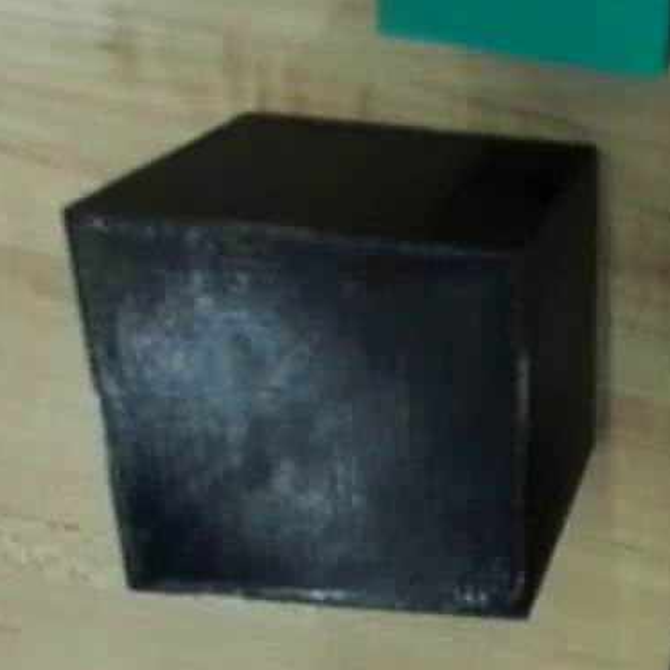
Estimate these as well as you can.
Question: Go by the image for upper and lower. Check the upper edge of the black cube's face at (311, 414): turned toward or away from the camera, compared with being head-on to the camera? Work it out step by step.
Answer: Normal (right, down, forward): x=-0.32, y=0.36, z=-0.88
Result: toward

